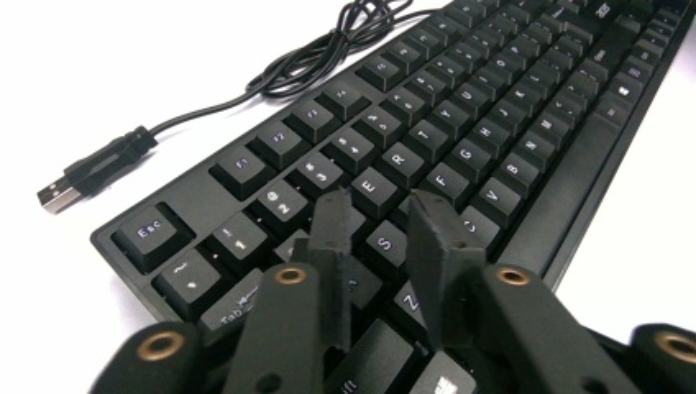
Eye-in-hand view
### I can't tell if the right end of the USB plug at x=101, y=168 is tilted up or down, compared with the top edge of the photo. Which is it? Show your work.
Ends: right x=150, y=134; left x=44, y=206
Result: up

